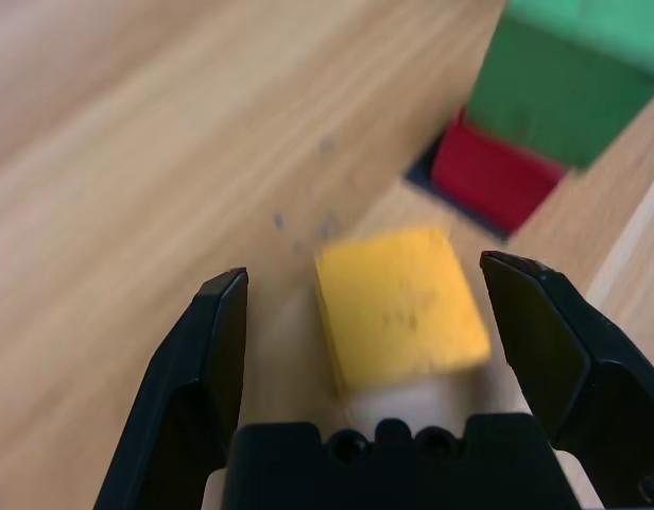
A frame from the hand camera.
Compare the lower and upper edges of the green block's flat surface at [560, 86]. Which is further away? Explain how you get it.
Normal (right, down, forward): (-0.58, 0.74, -0.33)
Result: lower

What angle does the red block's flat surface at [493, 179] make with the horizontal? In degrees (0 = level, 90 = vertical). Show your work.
Normal (right, down, forward): (-0.63, 0.70, -0.34)
Up: (-0.01, -0.43, -0.90)
Result: 89°

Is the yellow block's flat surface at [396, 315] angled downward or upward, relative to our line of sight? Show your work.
Normal (right, down, forward): (0.01, -0.45, -0.89)
Result: up

